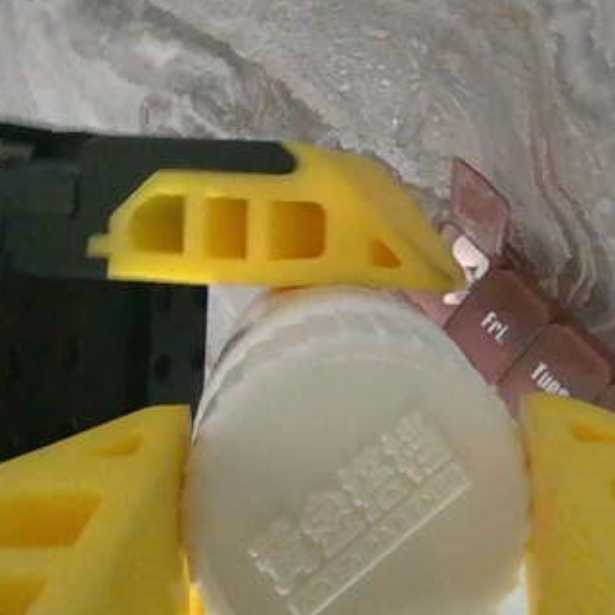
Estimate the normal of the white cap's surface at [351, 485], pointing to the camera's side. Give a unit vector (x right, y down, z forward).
x=-0.04, y=0.02, z=-1.00

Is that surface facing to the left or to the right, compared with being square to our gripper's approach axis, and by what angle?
2 deg right

